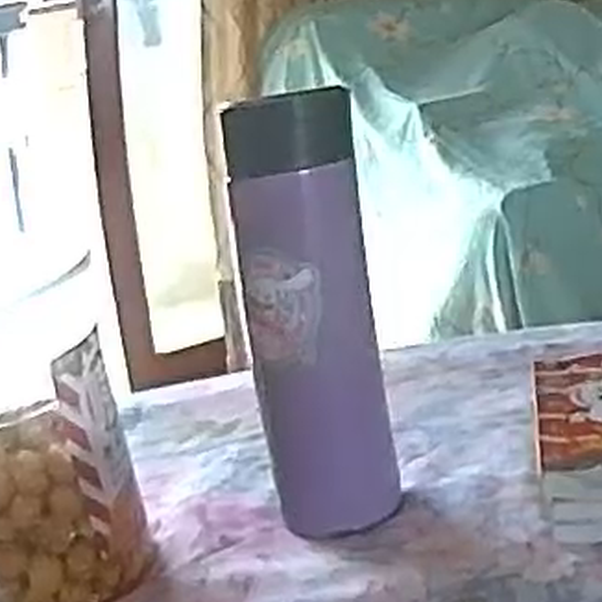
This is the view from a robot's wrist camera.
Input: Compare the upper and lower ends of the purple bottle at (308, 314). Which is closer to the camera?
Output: Upper
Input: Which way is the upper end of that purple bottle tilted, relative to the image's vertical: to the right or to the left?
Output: Left
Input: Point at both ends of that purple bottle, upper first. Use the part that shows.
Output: (281, 93) and (351, 533)
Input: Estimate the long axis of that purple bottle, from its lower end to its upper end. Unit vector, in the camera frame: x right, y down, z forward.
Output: [-0.17, -0.97, -0.17]
